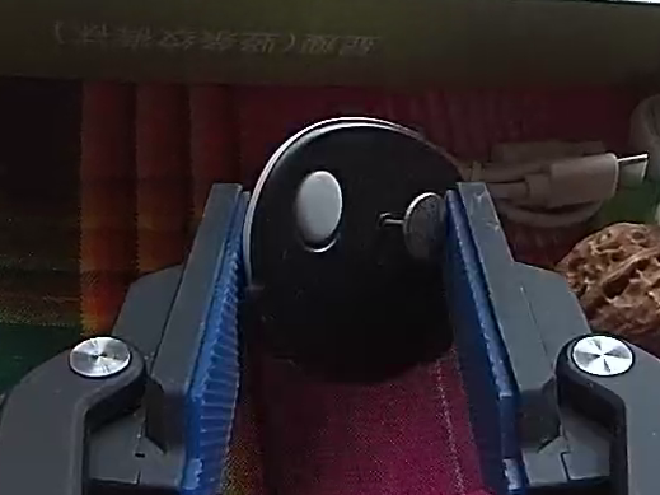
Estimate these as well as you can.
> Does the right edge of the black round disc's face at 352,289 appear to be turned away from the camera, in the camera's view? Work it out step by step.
Normal (right, down, forward): x=0.31, y=0.18, z=-0.93
Result: Yep
